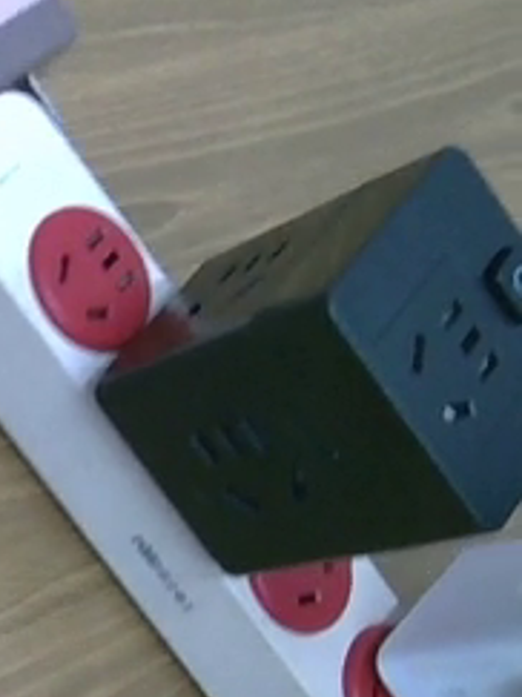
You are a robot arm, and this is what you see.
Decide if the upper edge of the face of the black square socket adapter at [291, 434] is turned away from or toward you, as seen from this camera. Toward
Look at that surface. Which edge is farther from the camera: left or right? Left
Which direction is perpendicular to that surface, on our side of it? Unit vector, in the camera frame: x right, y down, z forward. x=-0.40, y=0.51, z=-0.76
